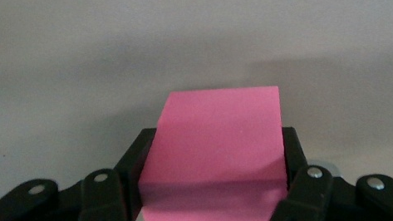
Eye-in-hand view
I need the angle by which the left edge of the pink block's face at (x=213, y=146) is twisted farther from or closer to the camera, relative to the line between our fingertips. 5 deg farther
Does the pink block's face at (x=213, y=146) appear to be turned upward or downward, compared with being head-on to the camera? up
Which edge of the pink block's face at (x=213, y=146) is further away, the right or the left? left
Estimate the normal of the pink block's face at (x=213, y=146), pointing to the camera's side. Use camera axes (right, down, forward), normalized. [-0.16, -0.75, -0.64]
